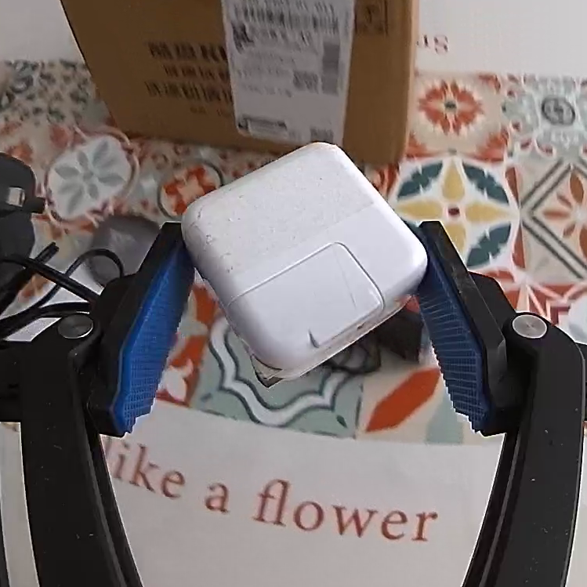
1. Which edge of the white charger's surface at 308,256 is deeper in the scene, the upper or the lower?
The upper edge.
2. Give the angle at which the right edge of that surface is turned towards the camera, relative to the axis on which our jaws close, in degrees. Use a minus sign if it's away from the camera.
-2
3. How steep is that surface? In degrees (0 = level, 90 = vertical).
12°.
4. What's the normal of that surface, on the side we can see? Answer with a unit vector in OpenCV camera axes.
(0.02, -0.28, -0.96)
